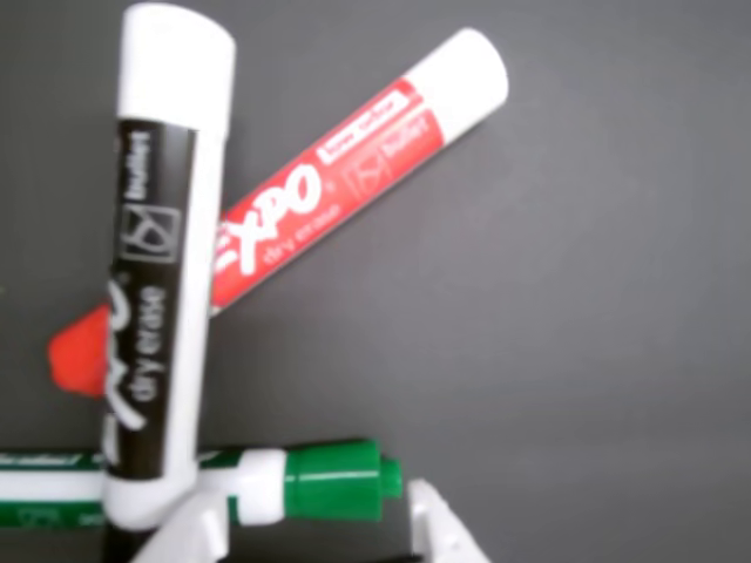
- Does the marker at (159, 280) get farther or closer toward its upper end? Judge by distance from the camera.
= Closer.
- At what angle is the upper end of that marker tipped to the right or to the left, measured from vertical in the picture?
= 3 degrees right.
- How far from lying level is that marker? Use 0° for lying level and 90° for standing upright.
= 4 degrees.
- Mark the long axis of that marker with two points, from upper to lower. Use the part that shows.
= (174, 6) and (148, 557)
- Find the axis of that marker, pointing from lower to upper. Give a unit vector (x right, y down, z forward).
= x=0.14, y=-0.98, z=-0.16
